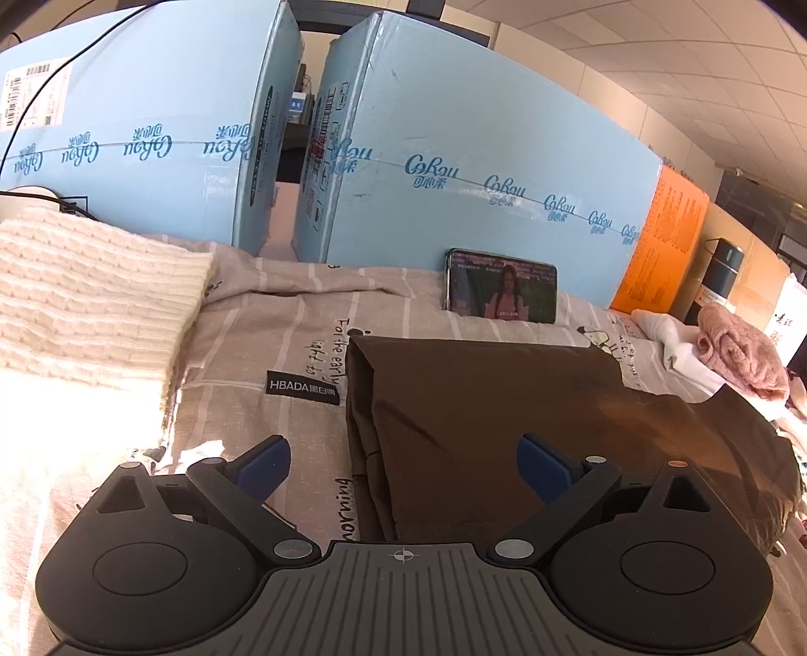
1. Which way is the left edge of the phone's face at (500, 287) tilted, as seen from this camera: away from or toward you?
toward
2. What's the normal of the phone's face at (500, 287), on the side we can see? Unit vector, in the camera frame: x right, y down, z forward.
(0.44, 0.04, -0.90)
